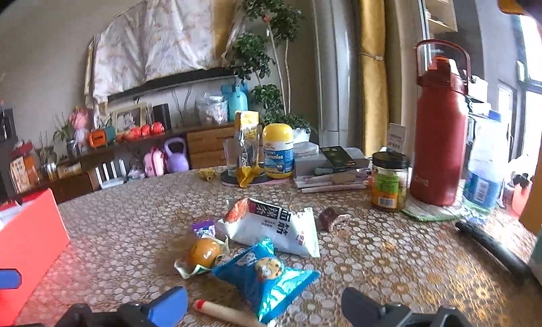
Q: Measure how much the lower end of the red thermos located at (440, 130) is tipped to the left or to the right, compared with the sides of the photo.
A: 3 deg left.
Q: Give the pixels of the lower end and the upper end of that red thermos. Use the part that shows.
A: (431, 205) and (439, 55)
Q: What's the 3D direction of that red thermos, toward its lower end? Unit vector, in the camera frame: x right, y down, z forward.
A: (0.03, 0.98, 0.18)
